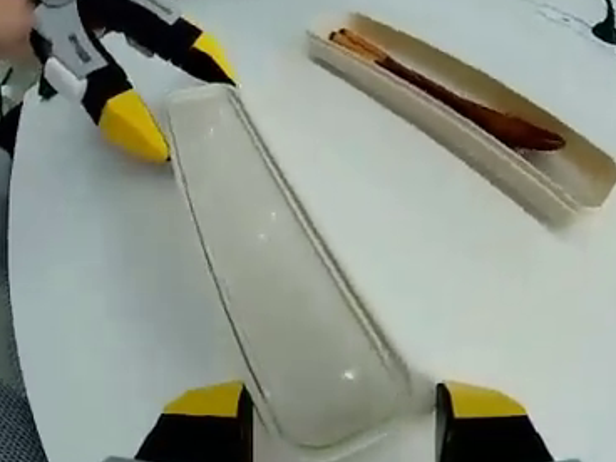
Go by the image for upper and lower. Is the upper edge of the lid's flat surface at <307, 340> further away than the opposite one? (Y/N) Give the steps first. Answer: Normal (right, down, forward): (-0.10, -0.58, -0.81)
Result: Y
